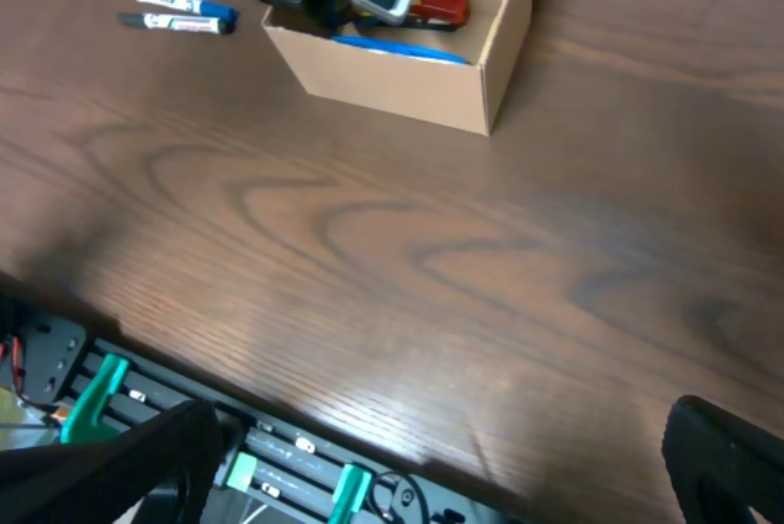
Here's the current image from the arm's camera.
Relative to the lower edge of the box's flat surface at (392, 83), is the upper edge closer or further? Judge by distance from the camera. closer
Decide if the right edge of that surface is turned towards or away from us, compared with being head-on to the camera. towards
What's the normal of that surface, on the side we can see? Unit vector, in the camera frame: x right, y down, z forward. [-0.32, 0.94, -0.12]
